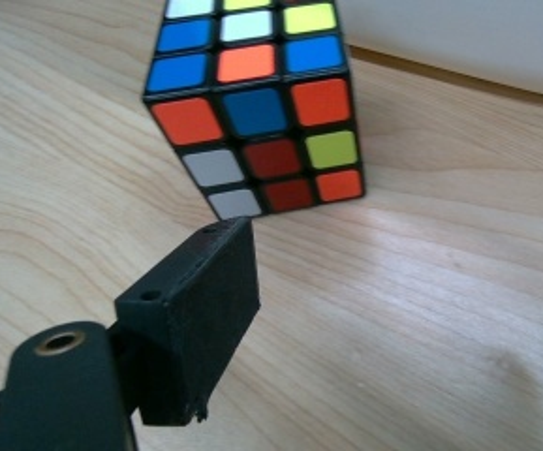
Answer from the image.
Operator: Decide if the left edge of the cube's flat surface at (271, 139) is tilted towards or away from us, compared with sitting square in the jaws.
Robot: towards us
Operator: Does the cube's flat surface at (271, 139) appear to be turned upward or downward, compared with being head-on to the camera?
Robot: downward
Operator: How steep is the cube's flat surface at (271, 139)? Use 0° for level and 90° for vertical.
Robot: 89 degrees
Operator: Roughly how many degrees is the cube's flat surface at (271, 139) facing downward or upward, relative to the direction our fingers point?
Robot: 36 degrees downward
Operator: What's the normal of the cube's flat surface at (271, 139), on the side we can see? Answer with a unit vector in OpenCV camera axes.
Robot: [0.02, 0.80, -0.60]
